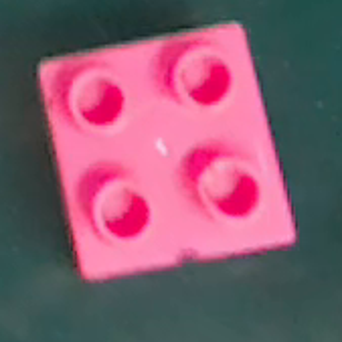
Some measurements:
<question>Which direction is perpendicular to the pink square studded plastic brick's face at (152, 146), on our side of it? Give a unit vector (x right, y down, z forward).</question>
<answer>[0.11, -0.06, -0.99]</answer>
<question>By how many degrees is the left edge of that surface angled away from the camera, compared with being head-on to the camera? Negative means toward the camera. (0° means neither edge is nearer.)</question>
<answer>-6</answer>
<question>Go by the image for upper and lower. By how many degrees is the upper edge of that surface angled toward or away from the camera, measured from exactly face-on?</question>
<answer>Away by 4 deg.</answer>
